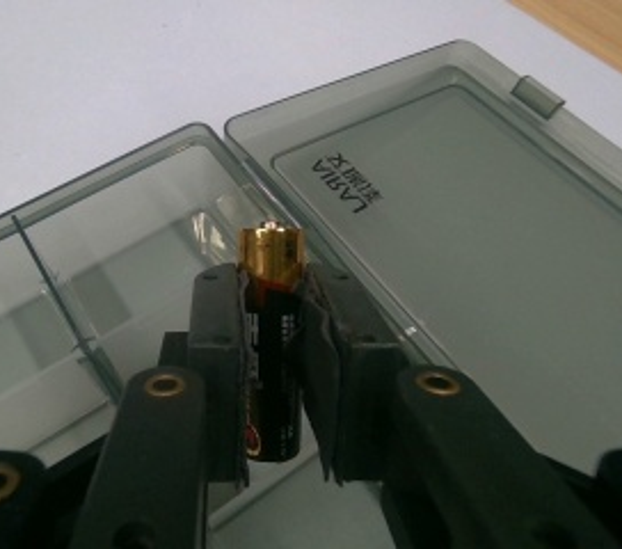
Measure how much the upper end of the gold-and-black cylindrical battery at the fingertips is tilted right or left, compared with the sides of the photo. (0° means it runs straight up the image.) 3 degrees left.
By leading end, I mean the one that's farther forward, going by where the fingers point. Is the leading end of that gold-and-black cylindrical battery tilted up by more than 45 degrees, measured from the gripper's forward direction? Yes.
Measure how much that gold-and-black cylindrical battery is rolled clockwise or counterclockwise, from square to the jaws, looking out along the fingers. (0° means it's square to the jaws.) 3 degrees counterclockwise.
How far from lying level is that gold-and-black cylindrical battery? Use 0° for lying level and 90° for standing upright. 23 degrees.
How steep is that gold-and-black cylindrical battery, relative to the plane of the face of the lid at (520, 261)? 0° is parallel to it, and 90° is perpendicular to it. 22 degrees.
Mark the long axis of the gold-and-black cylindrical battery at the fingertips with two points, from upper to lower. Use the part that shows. (268, 222) and (278, 460)
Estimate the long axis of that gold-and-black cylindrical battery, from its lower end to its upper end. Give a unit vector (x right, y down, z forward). [-0.05, -1.00, 0.08]
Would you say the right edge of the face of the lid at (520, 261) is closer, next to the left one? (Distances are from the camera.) No.
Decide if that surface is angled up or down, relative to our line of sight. Up.
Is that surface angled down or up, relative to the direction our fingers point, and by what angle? 45 degrees up.
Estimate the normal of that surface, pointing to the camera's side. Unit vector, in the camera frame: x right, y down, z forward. [0.15, -0.46, -0.88]
